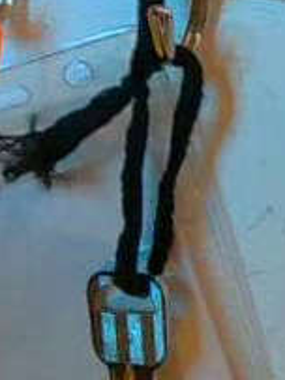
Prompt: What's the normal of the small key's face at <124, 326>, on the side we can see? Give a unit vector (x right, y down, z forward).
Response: x=-0.52, y=0.27, z=-0.81

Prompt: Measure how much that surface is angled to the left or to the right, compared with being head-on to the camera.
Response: 34° left

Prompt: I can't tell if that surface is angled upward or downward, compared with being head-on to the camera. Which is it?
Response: down

